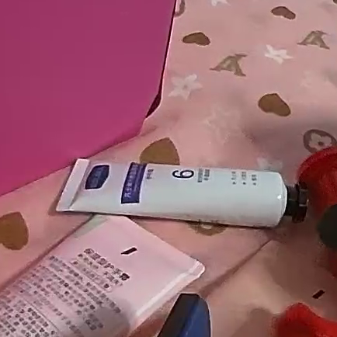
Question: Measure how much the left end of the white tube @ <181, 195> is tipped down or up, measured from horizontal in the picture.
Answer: Up by 5°

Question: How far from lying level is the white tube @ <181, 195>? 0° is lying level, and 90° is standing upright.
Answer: 4°

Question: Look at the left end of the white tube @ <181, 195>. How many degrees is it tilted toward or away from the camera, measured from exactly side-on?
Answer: Away by 5°

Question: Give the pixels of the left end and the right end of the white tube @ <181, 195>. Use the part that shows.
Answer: <58, 183> and <304, 205>

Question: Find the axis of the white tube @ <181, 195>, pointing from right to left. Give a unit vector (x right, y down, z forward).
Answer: (-0.99, -0.09, 0.11)

